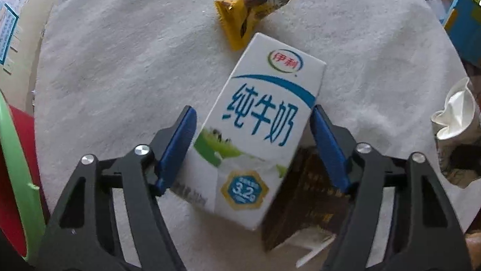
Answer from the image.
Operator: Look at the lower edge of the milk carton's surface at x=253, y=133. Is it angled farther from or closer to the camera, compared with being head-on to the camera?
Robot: Closer
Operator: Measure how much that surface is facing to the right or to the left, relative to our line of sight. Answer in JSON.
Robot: {"direction": "right", "degrees": 5}
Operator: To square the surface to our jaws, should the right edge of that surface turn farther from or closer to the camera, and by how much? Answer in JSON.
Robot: {"turn": "closer", "degrees": 4}
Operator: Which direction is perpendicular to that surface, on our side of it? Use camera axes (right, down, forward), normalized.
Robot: [0.03, -0.15, -0.99]
